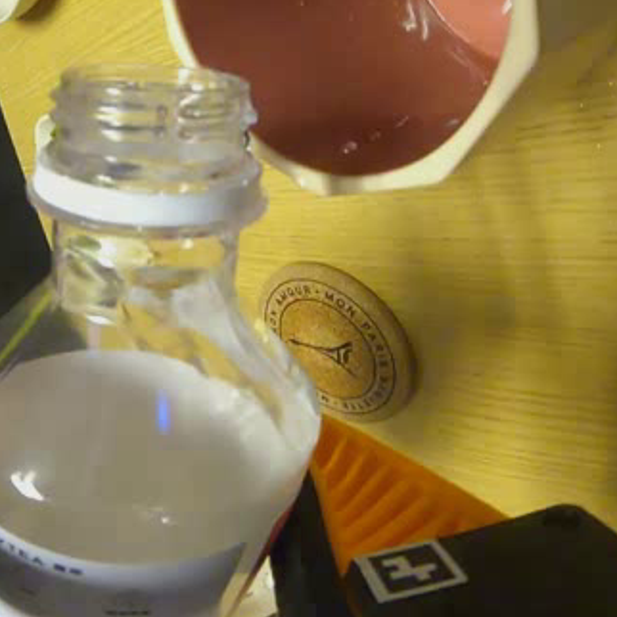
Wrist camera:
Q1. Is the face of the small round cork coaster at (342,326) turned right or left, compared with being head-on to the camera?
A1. Left

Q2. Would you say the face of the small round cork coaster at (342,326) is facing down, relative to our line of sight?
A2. Yes

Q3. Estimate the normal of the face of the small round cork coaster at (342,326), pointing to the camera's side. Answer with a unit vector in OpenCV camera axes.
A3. [-0.69, 0.37, -0.63]

